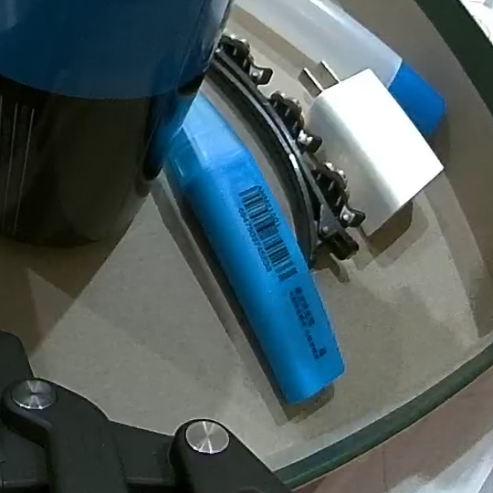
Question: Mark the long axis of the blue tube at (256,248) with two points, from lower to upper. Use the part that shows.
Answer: (314,395) and (182,106)

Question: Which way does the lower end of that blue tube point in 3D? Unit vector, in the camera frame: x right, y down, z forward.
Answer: x=0.46, y=0.89, z=-0.08

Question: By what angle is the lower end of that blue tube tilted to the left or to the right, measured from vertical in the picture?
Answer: right by 25 degrees

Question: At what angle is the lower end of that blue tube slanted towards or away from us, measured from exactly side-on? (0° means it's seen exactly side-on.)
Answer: towards by 4 degrees

